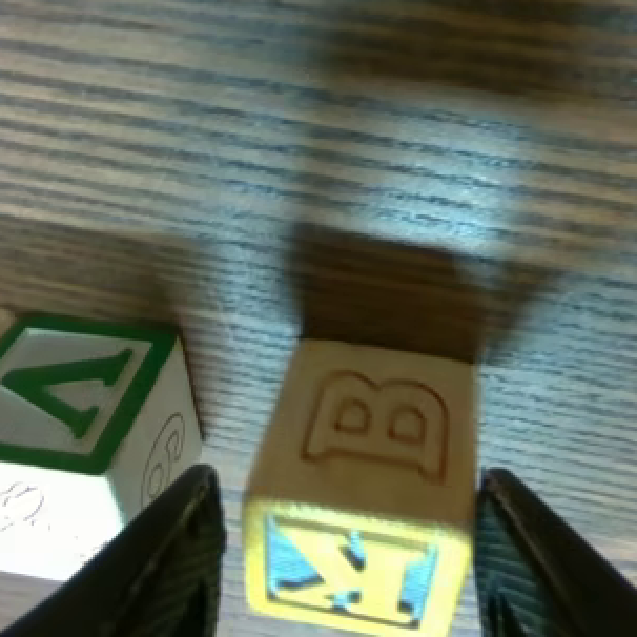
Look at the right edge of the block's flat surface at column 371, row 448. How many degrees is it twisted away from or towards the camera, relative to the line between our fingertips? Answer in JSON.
{"direction": "away", "degrees": 2}
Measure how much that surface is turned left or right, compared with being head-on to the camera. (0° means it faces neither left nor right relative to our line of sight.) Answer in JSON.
{"direction": "right", "degrees": 4}
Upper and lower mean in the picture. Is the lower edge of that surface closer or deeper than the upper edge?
closer
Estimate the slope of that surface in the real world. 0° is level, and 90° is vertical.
88 degrees
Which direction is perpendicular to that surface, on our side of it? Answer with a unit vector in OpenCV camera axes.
[0.01, -0.78, -0.63]
